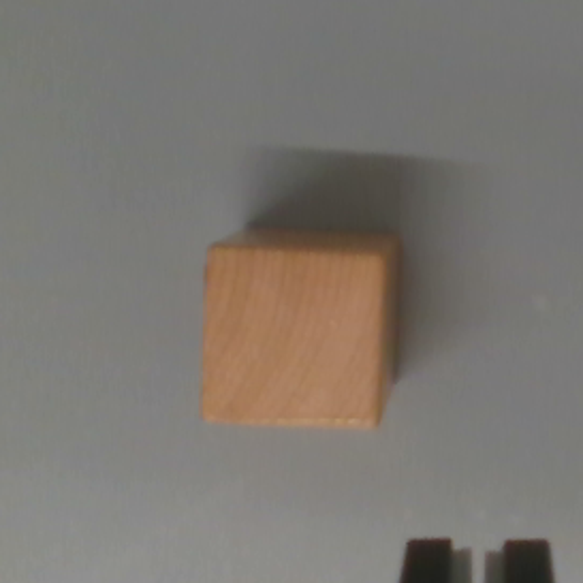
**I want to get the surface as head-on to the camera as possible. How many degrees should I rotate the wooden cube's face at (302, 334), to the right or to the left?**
Turn it right by 9 degrees

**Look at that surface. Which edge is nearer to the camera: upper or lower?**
Upper

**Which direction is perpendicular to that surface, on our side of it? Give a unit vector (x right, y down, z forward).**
x=-0.16, y=0.14, z=-0.98

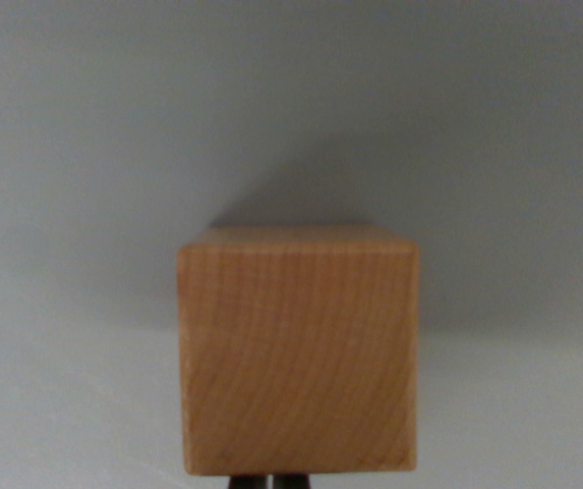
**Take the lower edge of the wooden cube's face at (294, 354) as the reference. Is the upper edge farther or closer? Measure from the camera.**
Closer

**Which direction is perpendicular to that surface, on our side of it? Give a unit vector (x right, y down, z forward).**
x=0.01, y=0.13, z=-0.99

